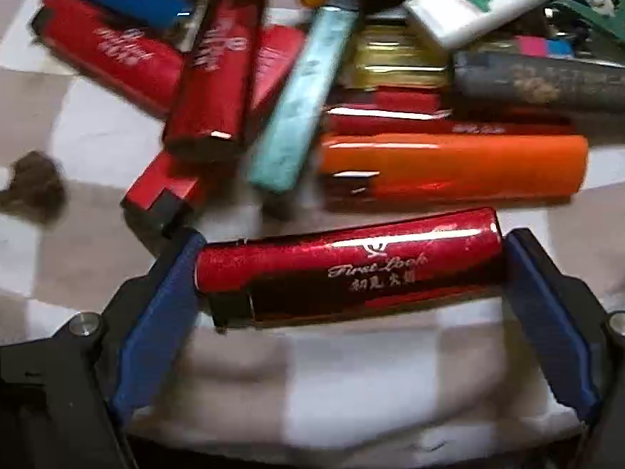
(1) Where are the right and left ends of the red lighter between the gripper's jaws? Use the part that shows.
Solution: (502, 240) and (196, 292)
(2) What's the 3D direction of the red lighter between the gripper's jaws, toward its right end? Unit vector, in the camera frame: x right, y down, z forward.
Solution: (0.99, -0.16, -0.05)
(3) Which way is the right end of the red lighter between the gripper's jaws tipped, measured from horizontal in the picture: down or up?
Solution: up
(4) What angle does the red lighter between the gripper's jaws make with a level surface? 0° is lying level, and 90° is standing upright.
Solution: 4°
